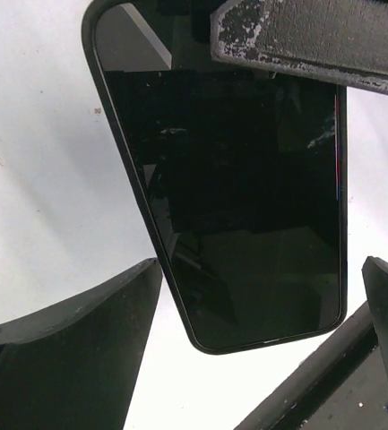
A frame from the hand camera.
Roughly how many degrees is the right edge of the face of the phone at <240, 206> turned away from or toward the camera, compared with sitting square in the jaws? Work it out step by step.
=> Normal (right, down, forward): [-0.04, 0.47, -0.88]
Line between the fingertips: [0.98, -0.01, -0.20]
Result: 8 deg away
